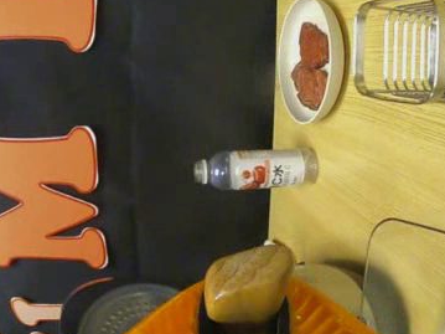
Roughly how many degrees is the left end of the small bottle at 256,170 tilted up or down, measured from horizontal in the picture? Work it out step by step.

Ends: left 193,172; right 318,166
Result: down by 3°

